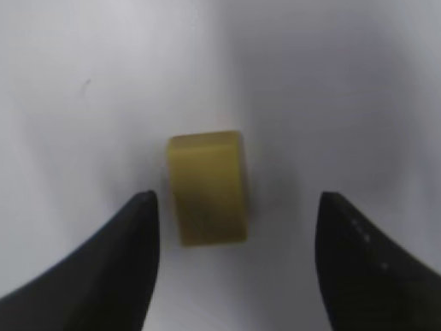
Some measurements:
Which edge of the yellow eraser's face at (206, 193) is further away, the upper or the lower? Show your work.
Normal (right, down, forward): [-0.04, 0.34, -0.94]
Result: Lower
